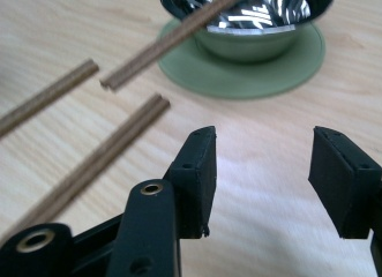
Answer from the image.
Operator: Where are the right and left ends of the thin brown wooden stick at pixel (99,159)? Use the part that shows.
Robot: (164,97) and (11,242)
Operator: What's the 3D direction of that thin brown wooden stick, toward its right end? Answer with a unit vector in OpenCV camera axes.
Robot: [0.61, -0.71, 0.37]
